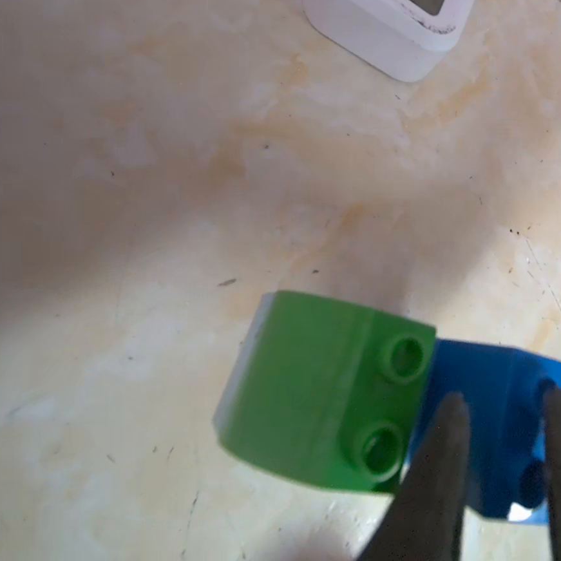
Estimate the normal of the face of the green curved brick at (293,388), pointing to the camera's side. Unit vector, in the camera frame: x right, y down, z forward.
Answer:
[-0.69, -0.22, -0.69]
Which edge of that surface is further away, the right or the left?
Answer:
the left edge
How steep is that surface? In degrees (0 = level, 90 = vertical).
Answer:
54 degrees
